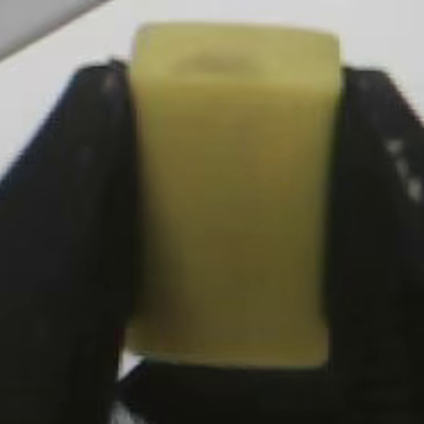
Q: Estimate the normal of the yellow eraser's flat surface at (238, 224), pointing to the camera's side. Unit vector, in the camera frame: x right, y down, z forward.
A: x=-0.07, y=0.53, z=-0.84
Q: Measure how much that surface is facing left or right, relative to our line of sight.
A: Left by 3°
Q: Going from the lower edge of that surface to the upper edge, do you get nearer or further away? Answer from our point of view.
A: Nearer
